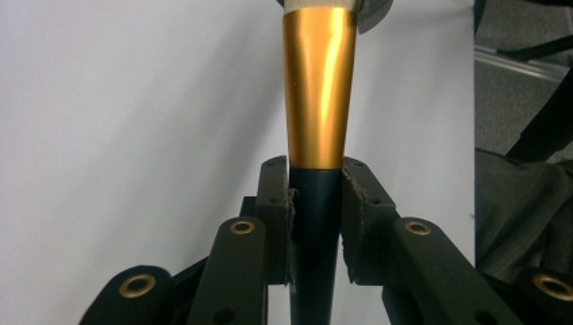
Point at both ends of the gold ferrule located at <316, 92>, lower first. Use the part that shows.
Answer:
<315, 168> and <318, 8>
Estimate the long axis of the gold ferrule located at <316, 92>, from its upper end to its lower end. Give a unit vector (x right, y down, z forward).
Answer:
x=0.02, y=0.94, z=0.33
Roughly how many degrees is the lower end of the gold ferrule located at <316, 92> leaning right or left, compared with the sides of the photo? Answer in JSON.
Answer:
{"direction": "left", "degrees": 1}
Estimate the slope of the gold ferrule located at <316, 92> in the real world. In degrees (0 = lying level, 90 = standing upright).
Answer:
47°
